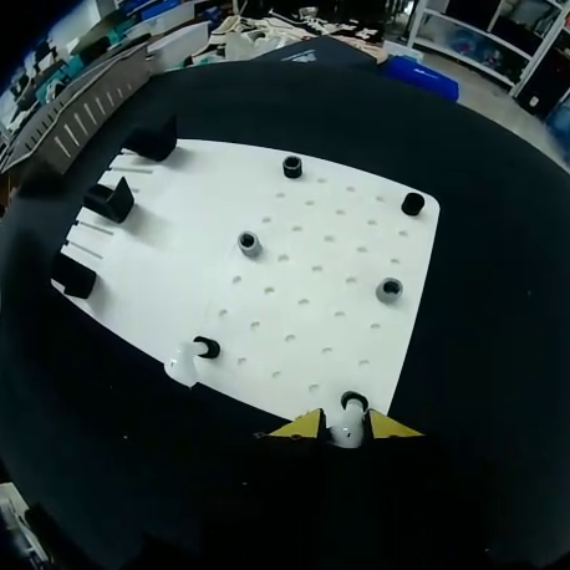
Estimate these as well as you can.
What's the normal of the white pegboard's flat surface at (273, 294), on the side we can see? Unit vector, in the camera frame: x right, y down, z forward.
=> x=-0.13, y=-0.30, z=-0.94
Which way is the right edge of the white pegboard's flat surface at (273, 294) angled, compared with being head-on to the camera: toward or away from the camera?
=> Toward.
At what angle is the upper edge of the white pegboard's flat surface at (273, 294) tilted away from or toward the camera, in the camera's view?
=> Away by 16°.
